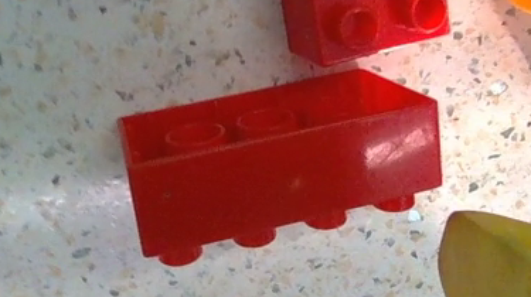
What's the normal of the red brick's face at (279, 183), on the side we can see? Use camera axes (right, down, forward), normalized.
x=0.28, y=0.36, z=-0.89

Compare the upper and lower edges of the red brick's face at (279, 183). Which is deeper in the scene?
lower

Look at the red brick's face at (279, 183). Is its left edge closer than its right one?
yes

